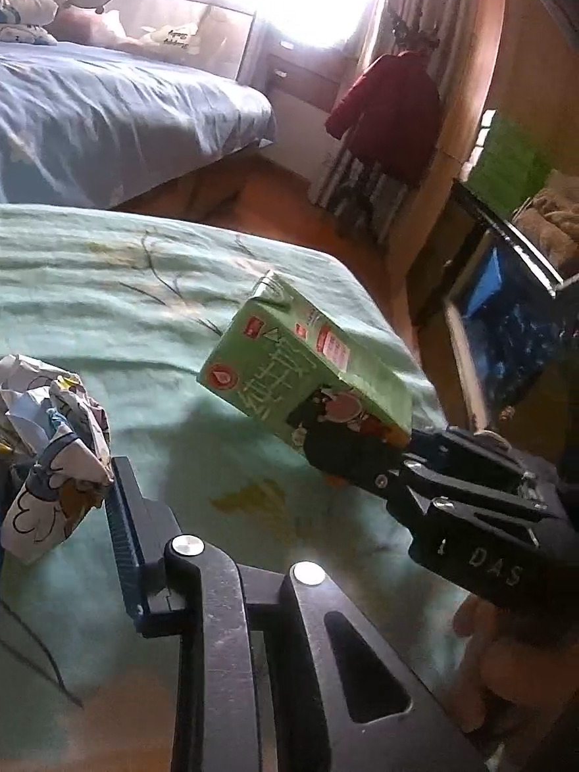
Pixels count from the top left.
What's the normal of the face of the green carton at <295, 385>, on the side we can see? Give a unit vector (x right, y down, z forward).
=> x=-0.01, y=0.43, z=-0.90
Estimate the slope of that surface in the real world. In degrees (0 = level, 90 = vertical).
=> 74°
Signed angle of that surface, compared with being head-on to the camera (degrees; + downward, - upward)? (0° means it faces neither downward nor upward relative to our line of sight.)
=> 26
